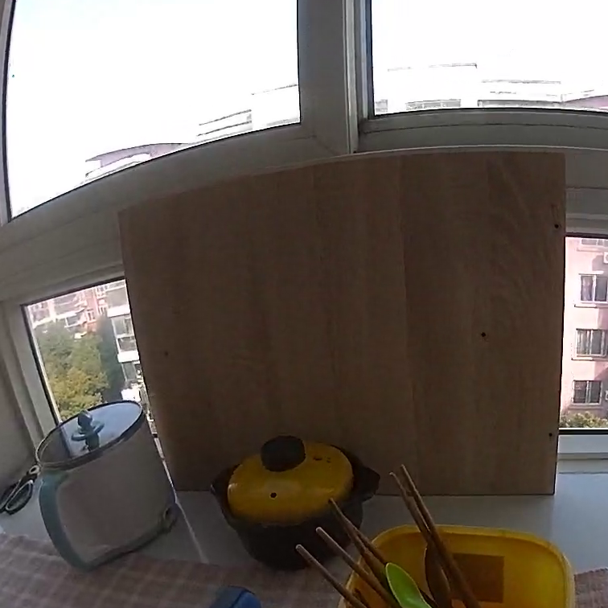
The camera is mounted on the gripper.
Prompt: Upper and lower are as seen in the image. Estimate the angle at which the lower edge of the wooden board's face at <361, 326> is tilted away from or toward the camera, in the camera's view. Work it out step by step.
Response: Normal (right, down, forward): x=-0.33, y=0.18, z=-0.92
Result: 13° away

